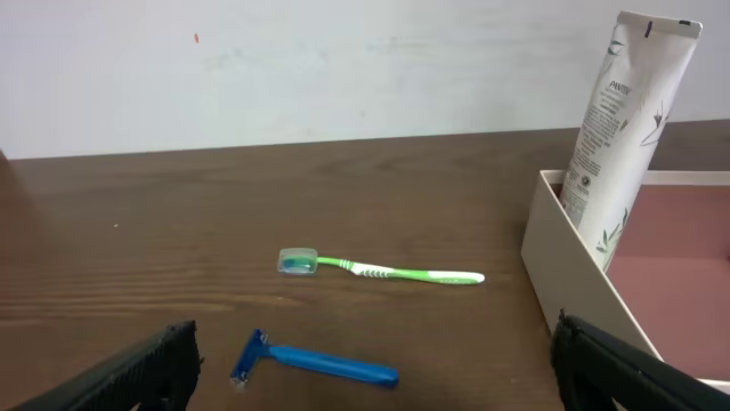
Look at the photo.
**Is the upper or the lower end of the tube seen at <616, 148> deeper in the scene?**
The lower end.

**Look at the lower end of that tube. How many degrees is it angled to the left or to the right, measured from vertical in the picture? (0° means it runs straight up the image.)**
17° to the left.

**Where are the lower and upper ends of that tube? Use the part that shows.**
<581, 264> and <658, 11>

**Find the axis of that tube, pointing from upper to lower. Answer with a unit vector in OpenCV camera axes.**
[0.00, 0.90, 0.43]

